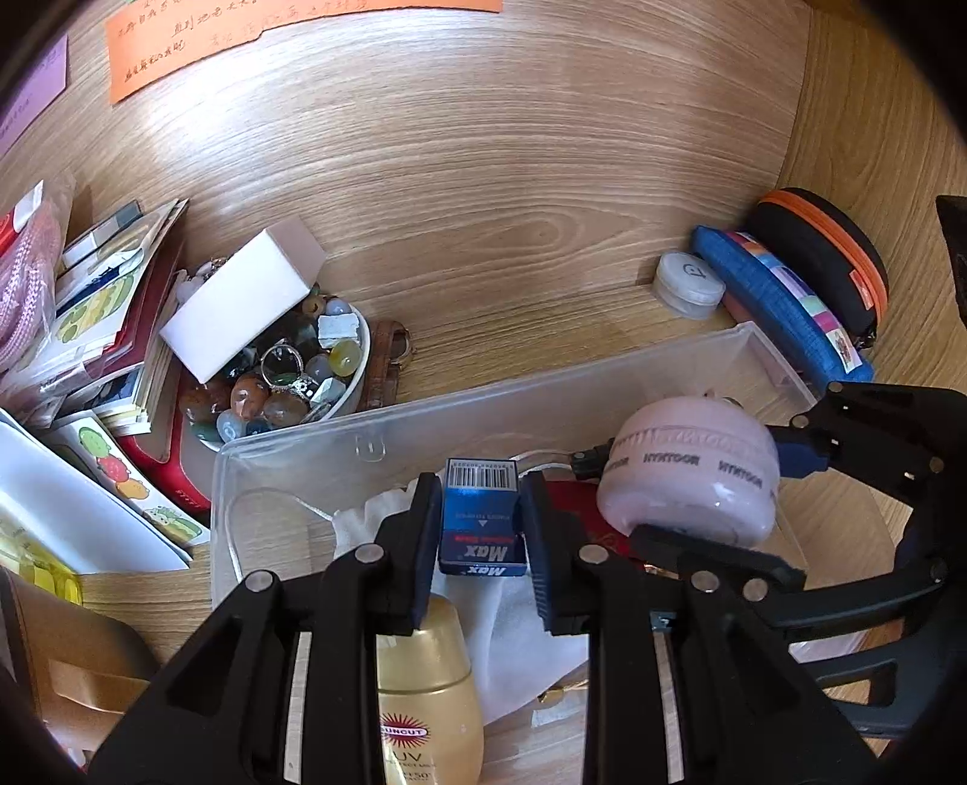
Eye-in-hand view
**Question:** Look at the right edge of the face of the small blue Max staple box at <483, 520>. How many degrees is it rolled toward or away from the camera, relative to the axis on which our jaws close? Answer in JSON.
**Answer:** {"direction": "toward", "degrees": 1}

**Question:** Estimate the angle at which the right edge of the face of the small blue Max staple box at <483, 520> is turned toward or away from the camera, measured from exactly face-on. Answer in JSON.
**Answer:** {"direction": "toward", "degrees": 1}

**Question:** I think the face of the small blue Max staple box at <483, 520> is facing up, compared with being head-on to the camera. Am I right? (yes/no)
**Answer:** yes

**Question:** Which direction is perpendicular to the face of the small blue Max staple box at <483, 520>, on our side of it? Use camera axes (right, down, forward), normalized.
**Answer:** [-0.01, -0.78, -0.62]

